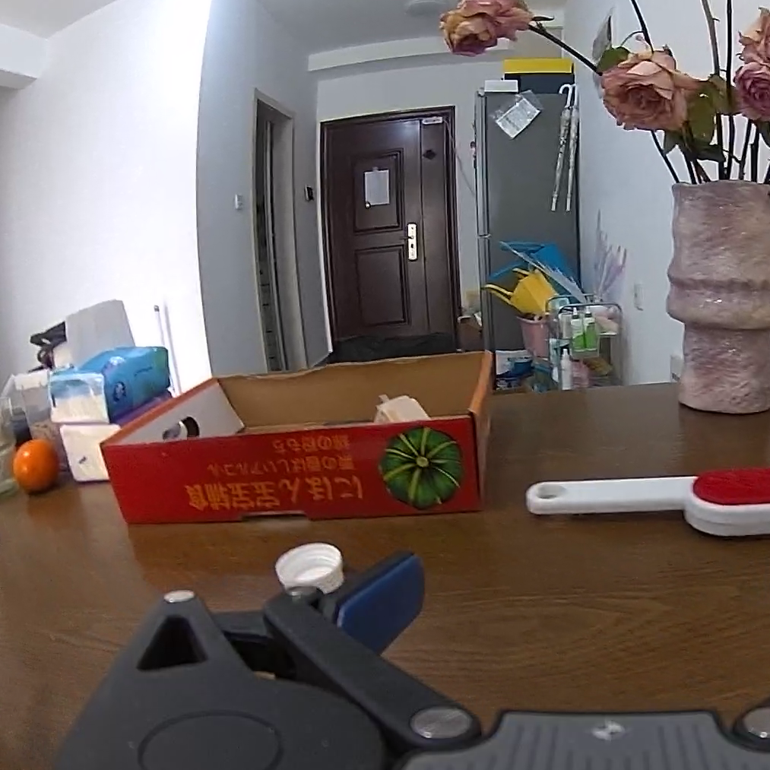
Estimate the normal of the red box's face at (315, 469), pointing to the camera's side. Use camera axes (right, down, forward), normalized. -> [-0.21, 0.29, -0.93]
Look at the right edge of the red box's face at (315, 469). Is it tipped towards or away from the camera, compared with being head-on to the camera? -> towards
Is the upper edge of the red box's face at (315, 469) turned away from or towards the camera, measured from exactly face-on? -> towards
